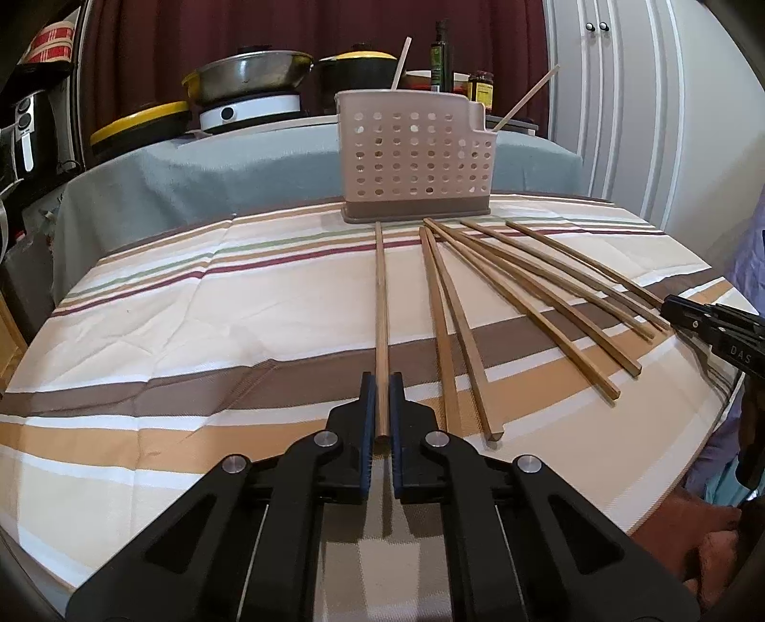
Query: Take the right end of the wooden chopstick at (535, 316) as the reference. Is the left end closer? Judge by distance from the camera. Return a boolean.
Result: false
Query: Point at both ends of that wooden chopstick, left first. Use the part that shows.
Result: (446, 240) and (616, 399)
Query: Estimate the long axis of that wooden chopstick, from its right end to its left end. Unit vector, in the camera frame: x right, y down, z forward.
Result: x=-0.32, y=-0.56, z=0.76
